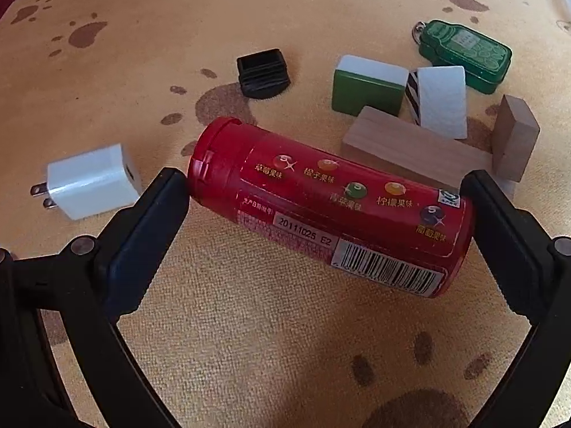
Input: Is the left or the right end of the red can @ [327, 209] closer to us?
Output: Right
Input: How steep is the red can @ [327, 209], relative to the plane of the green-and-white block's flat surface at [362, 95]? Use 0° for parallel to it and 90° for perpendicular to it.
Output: 6°
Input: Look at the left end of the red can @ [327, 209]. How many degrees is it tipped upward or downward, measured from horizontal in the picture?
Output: Up by 23°
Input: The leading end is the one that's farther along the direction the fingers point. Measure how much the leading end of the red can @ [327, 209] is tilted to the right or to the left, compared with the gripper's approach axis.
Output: Left by 68°
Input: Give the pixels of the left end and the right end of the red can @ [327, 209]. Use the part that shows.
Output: [195, 146] and [464, 258]
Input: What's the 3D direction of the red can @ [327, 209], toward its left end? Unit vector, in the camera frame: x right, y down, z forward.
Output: x=-0.88, y=-0.41, z=0.24
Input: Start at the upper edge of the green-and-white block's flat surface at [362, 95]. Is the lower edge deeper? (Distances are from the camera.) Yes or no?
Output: Yes
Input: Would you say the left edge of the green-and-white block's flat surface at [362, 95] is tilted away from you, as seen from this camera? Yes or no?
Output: Yes
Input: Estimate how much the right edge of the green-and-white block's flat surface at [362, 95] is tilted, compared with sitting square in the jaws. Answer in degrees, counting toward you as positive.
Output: 19
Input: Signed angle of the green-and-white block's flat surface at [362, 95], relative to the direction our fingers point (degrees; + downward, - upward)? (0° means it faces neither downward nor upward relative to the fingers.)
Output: 20
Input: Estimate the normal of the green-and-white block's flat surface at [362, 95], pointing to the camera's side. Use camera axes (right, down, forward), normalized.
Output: x=-0.39, y=0.80, z=-0.47
